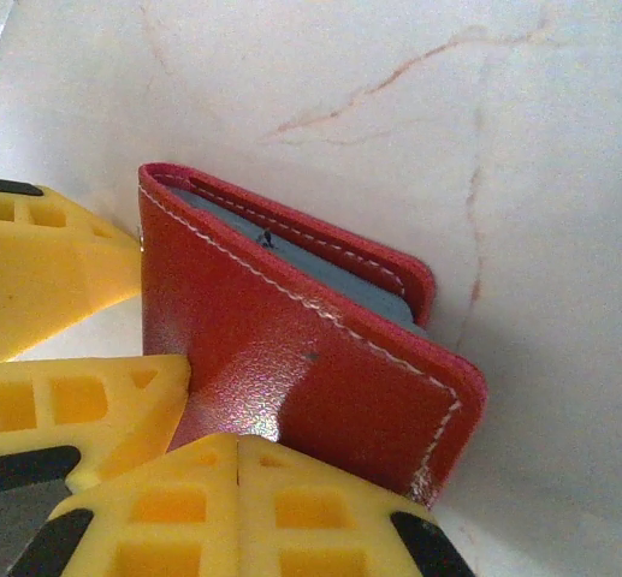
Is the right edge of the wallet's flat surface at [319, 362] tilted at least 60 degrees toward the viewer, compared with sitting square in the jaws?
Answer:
Nope
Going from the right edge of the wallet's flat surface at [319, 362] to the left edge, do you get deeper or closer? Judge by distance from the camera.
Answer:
Deeper
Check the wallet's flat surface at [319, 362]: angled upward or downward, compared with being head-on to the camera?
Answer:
Down
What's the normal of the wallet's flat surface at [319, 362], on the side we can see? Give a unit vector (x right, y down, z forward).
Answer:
x=-0.64, y=0.29, z=-0.71
